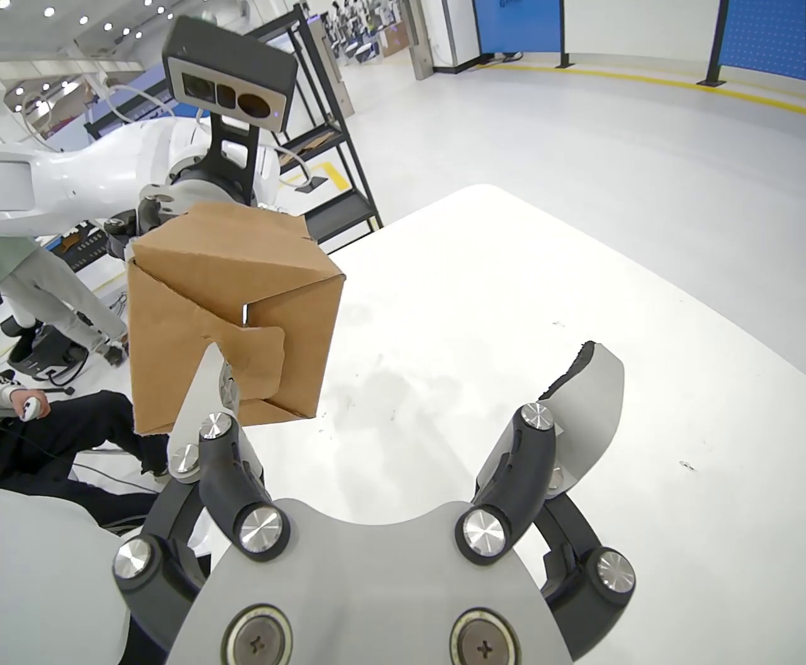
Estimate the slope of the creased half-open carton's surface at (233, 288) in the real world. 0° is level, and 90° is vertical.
76°
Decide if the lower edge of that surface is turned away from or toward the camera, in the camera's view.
away
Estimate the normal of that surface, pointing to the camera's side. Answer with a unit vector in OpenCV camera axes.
(0.41, 0.41, -0.82)
